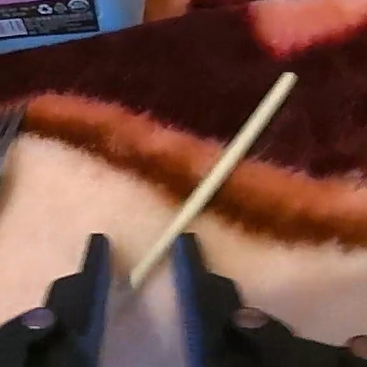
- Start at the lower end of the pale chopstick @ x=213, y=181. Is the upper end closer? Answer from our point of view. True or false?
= false
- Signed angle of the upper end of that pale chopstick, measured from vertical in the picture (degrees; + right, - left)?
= 38
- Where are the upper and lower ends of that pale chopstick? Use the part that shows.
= x=292, y=73 and x=128, y=285
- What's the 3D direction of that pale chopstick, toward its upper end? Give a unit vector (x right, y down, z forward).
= [0.62, -0.78, 0.13]
